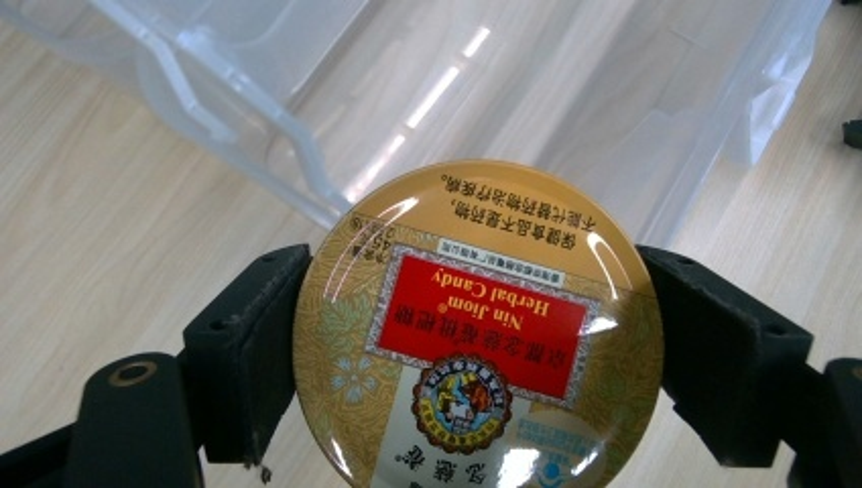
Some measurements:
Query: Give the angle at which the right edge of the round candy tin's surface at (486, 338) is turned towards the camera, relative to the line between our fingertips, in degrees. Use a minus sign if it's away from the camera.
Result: 0
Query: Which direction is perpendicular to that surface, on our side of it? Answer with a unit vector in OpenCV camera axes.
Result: (0.00, -0.08, -1.00)
